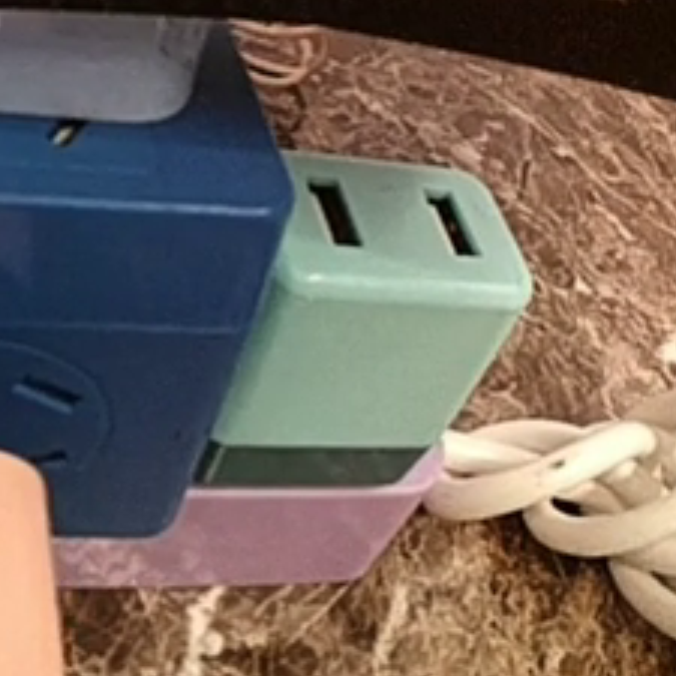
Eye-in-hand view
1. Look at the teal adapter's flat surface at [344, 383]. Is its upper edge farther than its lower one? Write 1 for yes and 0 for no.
0
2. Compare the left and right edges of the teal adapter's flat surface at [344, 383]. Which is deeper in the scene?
Right
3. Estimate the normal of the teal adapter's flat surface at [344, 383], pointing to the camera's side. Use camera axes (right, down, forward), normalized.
x=0.23, y=0.77, z=-0.59
